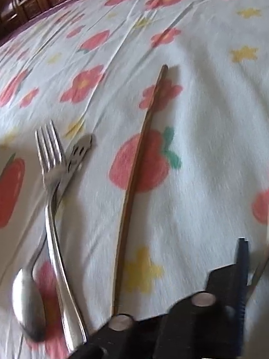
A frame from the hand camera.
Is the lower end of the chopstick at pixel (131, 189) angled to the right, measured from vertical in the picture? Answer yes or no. No.
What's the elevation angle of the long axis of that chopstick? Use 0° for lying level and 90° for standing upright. 1°.
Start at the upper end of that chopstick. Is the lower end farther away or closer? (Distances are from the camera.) Closer.
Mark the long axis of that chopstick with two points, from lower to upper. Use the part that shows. (115, 317) and (166, 64)
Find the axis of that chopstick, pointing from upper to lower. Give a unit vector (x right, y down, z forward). [-0.19, 0.87, -0.45]
